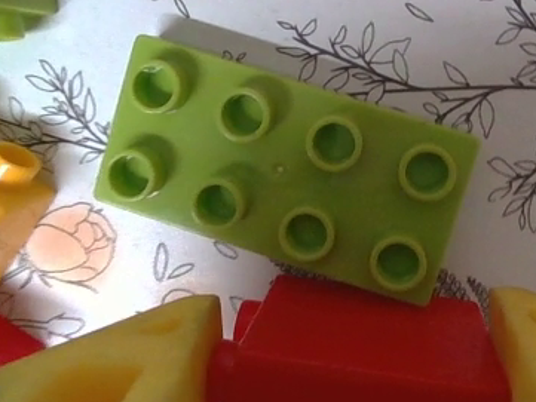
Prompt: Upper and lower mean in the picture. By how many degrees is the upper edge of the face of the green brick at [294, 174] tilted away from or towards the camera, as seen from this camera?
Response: 8° towards the camera

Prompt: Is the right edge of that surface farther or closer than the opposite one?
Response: closer

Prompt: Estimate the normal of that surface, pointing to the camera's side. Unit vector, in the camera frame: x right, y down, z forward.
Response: x=-0.22, y=0.18, z=-0.96

